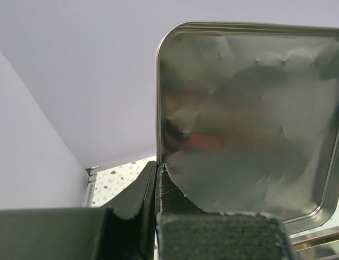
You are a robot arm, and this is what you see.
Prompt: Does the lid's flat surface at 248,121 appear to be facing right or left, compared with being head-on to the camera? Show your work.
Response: Normal (right, down, forward): [0.28, 0.30, -0.91]
Result: Right

